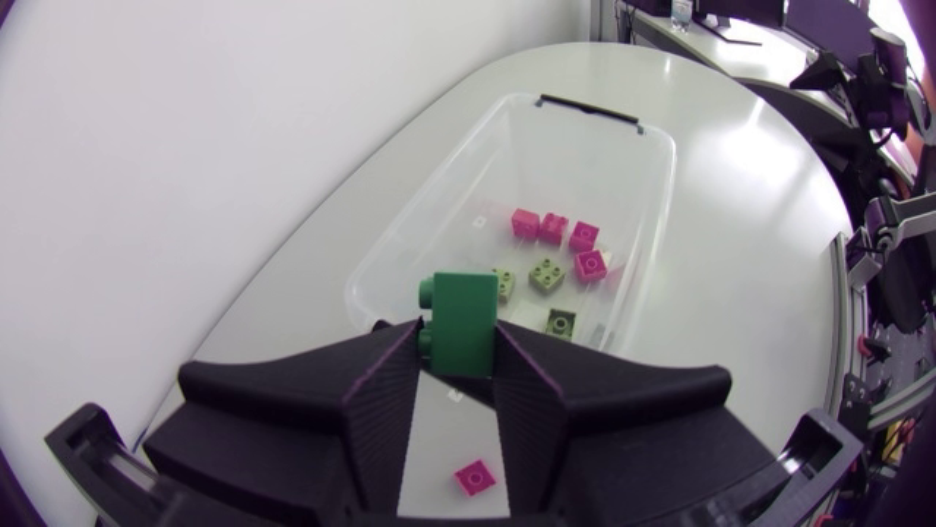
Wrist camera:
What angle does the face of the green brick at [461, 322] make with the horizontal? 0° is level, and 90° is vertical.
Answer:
29 degrees.
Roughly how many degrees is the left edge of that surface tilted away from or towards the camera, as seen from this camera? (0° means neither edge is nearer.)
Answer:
0 degrees.
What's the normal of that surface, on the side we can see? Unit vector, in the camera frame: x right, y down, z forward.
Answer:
[0.02, -0.07, -1.00]
